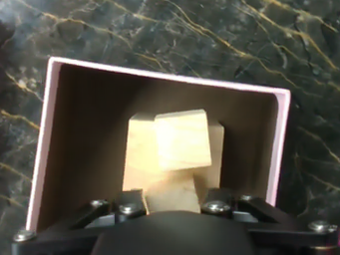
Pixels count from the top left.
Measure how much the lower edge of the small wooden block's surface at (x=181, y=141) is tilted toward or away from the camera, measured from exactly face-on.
away by 7°
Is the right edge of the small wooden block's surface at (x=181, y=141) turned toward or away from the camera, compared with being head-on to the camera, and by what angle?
toward by 5°
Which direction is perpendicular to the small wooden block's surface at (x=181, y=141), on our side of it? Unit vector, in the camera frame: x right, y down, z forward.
[-0.11, 0.10, -0.99]
